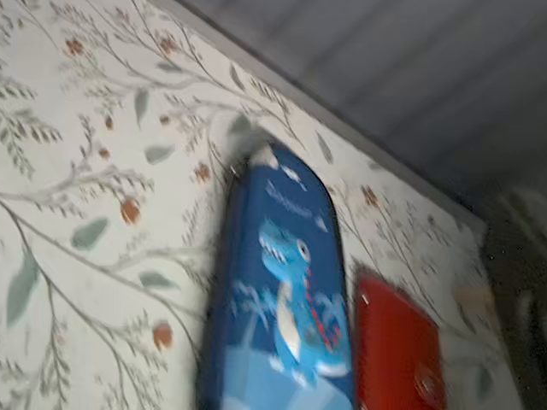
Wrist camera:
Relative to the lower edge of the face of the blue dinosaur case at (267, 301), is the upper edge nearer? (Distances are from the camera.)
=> no
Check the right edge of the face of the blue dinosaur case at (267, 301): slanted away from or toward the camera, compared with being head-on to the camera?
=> away
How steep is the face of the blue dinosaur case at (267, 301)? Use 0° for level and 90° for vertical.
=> 3°
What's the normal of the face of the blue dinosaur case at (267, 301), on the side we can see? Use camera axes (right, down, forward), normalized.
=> (0.55, -0.33, -0.77)
